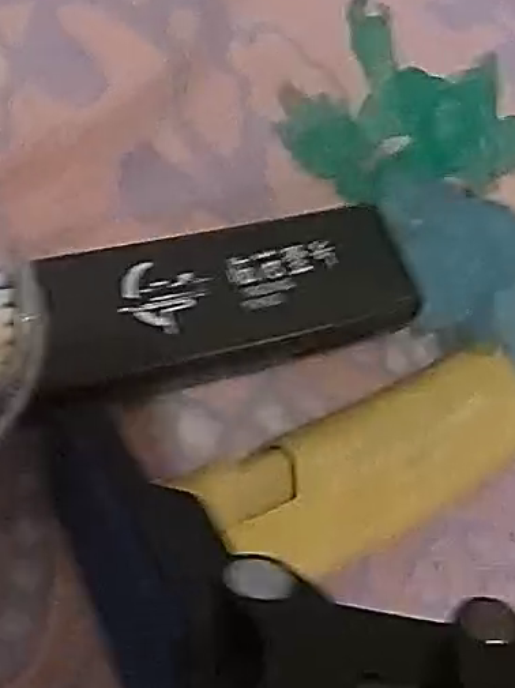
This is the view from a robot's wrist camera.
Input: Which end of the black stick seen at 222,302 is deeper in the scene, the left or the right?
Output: the right end
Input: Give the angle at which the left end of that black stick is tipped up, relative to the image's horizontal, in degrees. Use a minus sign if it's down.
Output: -13
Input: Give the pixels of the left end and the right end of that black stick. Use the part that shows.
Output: 29,344 and 411,254
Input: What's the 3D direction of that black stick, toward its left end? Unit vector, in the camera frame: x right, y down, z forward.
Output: (-0.84, 0.20, -0.51)
